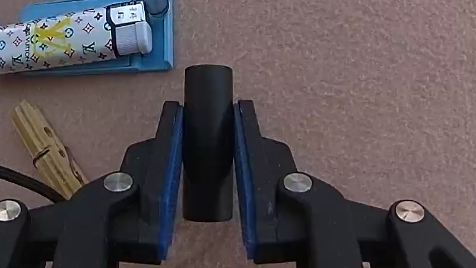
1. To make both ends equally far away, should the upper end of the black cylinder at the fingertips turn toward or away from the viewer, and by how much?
Turn it 2 degrees away from the viewer
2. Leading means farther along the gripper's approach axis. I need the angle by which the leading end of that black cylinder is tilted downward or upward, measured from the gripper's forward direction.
58 degrees upward
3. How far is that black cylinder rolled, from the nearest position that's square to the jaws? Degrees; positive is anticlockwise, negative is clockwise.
-1
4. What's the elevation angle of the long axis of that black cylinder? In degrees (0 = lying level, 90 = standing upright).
7 degrees
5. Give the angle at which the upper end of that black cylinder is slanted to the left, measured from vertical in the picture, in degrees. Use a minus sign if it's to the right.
-1
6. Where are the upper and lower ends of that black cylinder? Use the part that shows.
x=209, y=65 and x=207, y=221
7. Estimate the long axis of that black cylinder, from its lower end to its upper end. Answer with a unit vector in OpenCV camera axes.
(0.01, -1.00, -0.01)
